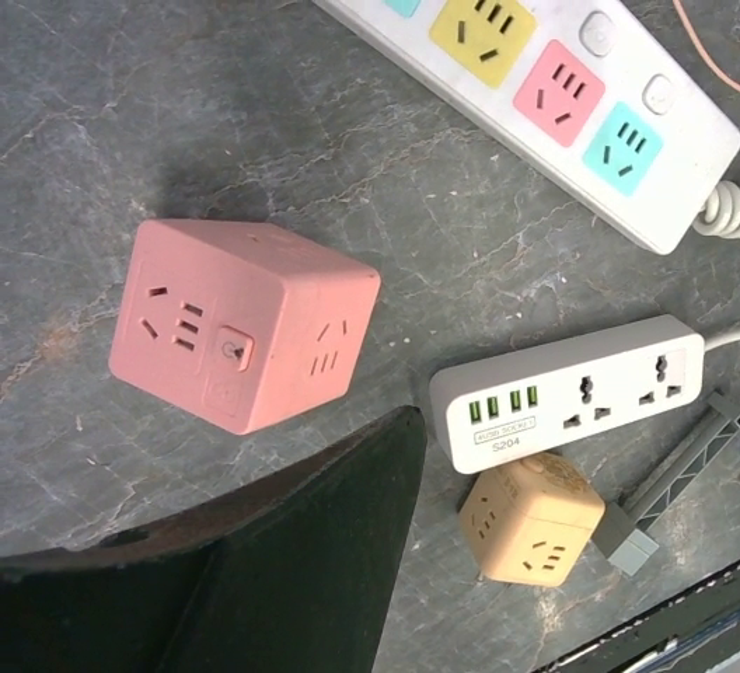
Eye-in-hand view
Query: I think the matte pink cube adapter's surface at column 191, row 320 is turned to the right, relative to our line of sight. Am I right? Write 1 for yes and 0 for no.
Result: 0
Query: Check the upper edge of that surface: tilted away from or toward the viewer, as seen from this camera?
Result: Toward
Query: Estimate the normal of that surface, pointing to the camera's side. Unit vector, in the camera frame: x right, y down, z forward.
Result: x=-0.51, y=0.13, z=-0.85
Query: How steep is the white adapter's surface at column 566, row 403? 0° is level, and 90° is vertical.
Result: 0°
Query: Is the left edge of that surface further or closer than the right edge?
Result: Closer
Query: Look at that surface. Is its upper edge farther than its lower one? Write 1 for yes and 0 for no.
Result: 0
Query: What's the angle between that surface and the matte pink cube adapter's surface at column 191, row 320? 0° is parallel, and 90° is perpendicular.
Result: 42°
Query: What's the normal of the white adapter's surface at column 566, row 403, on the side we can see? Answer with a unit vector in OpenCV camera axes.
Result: x=0.16, y=0.36, z=-0.92
